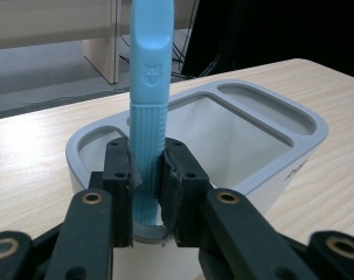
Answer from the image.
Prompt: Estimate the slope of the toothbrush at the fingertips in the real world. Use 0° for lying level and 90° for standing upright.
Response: 72 degrees

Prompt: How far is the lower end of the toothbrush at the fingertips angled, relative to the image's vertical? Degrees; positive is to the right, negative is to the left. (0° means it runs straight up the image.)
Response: -2

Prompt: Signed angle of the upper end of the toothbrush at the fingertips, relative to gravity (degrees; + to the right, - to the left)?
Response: -6

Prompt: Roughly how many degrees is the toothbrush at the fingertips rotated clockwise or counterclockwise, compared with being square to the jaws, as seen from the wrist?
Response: 0 degrees

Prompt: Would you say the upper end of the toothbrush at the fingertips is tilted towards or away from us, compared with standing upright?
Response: away from us

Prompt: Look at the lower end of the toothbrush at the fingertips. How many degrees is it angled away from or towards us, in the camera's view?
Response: 20 degrees away from us

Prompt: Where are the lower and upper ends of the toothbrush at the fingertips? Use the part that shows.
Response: [146, 224] and [153, 0]

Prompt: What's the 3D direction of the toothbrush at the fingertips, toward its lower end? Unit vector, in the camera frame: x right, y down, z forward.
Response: [-0.07, 0.93, 0.37]

